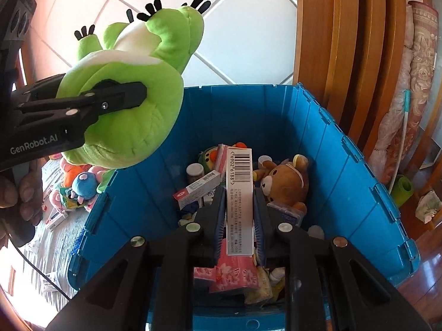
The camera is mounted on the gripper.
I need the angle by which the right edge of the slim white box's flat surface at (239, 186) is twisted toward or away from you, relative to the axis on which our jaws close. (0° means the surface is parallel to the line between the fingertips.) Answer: 0 degrees
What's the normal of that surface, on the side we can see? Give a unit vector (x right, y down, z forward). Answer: x=-0.07, y=-0.22, z=-0.97
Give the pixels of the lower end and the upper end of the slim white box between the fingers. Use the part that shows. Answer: (240, 258) and (238, 146)
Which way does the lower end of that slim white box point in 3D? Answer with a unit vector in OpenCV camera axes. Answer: x=0.00, y=0.98, z=-0.19
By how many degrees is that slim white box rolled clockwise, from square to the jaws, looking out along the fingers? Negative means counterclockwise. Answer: -1
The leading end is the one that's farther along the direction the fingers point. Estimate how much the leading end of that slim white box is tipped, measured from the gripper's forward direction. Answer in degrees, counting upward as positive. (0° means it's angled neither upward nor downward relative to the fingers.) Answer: 58
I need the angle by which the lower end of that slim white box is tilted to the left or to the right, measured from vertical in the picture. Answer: right by 1 degree
